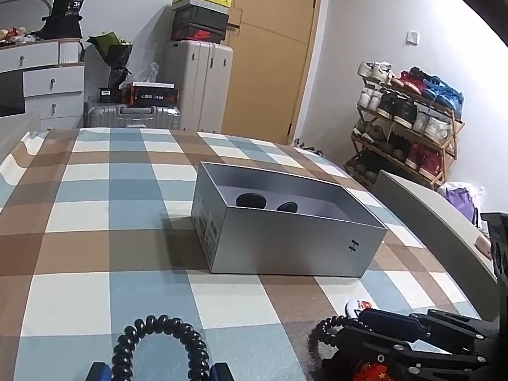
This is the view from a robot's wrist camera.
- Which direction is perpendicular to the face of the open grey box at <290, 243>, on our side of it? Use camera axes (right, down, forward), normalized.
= [0.34, 0.43, -0.84]
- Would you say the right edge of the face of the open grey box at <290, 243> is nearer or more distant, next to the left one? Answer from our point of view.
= More distant
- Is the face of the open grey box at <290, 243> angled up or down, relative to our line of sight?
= Down
